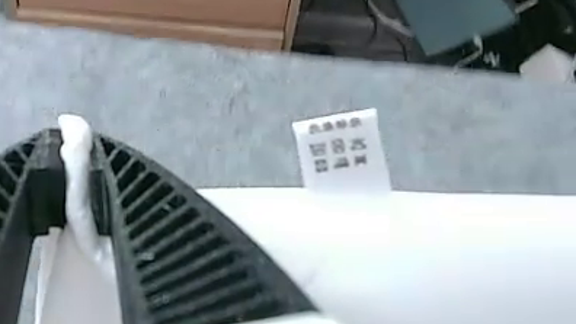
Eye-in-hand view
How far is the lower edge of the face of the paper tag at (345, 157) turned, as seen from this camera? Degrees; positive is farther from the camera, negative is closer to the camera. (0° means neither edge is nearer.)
-6
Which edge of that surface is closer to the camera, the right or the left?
the left edge
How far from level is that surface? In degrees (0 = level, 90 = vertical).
39 deg
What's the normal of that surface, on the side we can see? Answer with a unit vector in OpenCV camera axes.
(0.23, -0.09, -0.97)
